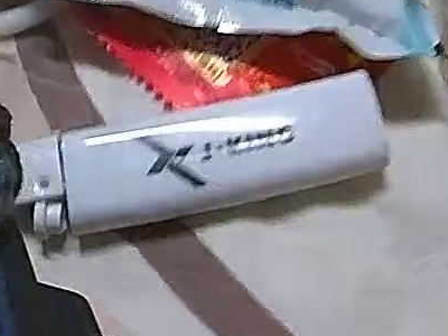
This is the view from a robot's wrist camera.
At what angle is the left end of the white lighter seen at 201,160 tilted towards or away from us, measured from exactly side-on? Towards us by 6°.
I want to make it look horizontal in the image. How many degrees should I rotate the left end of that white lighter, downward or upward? Turn it upward by 13°.
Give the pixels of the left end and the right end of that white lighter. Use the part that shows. 18,199 and 381,113
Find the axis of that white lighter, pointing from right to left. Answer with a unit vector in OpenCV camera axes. x=-0.97, y=0.21, z=-0.12
